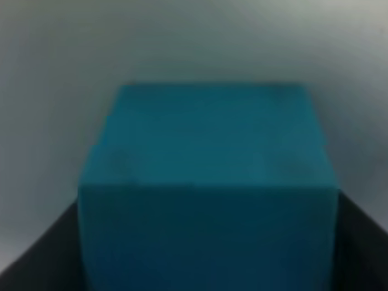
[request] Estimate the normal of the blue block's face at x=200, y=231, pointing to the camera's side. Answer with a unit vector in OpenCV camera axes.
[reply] x=-0.03, y=0.34, z=-0.94
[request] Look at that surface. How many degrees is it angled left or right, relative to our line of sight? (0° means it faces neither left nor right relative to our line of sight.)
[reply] left by 1°
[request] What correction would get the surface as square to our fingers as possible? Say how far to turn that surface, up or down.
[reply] turn it down by 10°
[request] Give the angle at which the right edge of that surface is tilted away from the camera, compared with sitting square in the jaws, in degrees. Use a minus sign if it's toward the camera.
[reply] -1
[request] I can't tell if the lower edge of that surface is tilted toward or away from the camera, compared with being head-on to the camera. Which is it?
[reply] away
